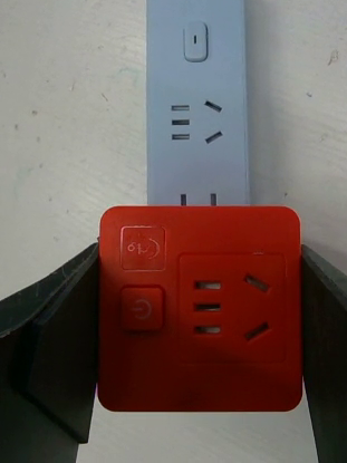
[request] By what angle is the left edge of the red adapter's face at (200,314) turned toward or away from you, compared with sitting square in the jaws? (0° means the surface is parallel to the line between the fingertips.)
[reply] 0°
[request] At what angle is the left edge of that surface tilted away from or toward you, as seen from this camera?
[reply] away by 1°
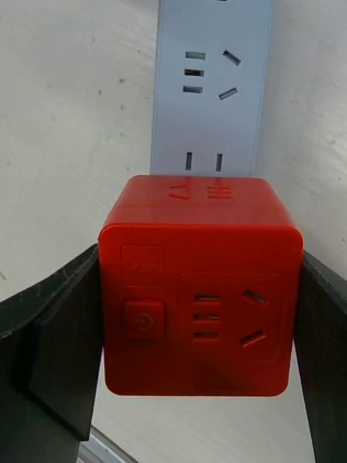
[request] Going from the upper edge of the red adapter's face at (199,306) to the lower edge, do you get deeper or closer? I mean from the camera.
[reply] deeper
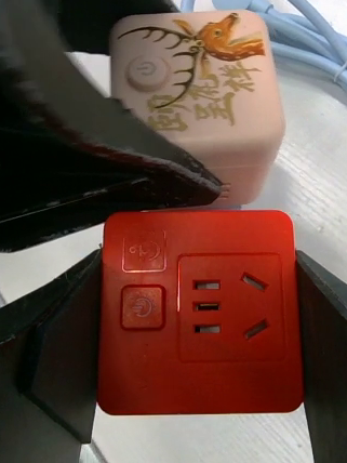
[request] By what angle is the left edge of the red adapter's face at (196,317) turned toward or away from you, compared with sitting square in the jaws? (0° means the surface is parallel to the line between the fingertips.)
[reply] toward by 1°
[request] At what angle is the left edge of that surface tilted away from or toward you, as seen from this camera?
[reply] 0°
